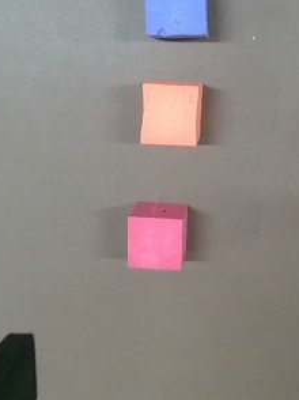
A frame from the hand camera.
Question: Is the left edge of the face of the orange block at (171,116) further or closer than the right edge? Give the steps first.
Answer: Normal (right, down, forward): [-0.23, 0.17, -0.96]
Result: Further.

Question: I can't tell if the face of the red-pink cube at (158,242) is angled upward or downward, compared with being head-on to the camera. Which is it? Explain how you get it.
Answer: Normal (right, down, forward): [-0.24, 0.26, -0.94]
Result: Down.

